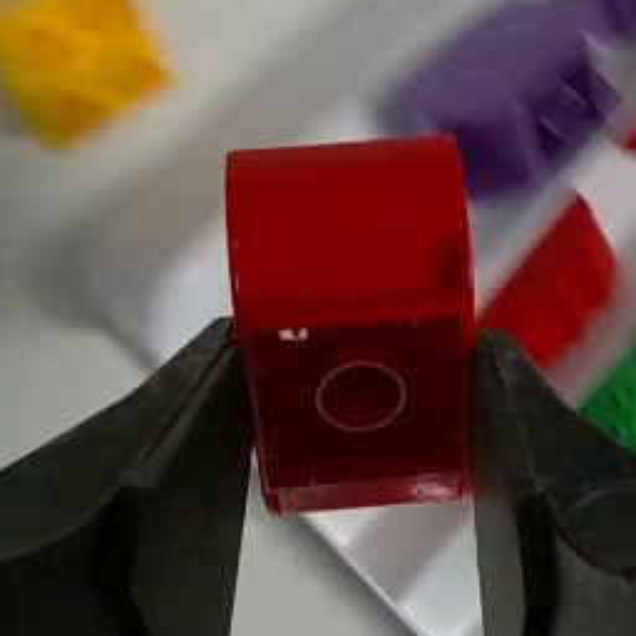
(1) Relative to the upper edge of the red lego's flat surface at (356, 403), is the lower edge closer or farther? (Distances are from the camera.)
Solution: Farther
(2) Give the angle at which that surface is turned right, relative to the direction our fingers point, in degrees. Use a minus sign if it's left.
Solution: 6
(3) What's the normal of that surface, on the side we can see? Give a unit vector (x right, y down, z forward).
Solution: x=0.03, y=0.61, z=-0.79
